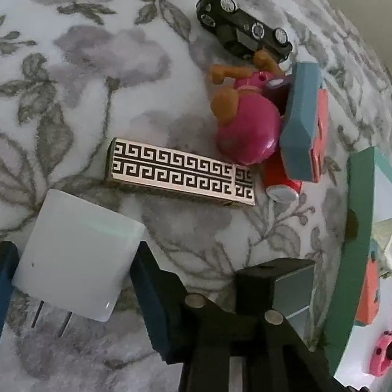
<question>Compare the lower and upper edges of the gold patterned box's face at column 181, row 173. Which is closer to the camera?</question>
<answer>the lower edge</answer>
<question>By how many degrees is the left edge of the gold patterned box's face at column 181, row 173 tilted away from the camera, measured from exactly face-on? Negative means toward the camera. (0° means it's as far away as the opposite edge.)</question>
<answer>-26</answer>
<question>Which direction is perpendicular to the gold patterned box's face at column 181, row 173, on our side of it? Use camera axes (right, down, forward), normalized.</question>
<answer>(0.47, -0.16, -0.87)</answer>
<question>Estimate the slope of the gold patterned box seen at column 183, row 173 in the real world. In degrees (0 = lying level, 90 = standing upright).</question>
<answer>0°</answer>
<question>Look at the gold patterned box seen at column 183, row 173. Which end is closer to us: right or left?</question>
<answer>the left end</answer>
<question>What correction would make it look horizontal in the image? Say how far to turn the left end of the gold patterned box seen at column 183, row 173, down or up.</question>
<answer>turn it 12° down</answer>
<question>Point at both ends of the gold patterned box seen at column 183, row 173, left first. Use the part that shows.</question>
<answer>column 106, row 158 and column 258, row 189</answer>
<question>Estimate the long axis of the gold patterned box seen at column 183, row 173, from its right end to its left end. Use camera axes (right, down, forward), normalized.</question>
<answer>(-0.88, -0.16, -0.45)</answer>
